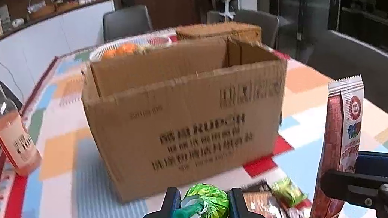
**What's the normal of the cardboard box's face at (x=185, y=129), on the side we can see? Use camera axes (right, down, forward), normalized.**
[0.34, 0.46, -0.82]

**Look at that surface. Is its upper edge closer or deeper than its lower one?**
Closer

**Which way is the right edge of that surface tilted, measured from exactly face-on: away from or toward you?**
Away from me

